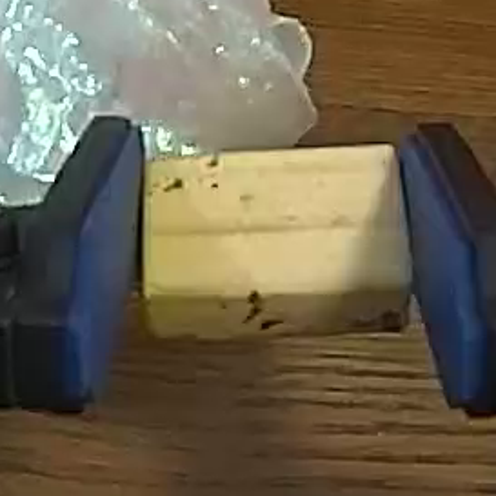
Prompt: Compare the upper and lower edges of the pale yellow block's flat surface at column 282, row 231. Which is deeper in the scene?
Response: the upper edge

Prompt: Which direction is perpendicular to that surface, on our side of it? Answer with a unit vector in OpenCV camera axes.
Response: (-0.01, -0.49, -0.87)

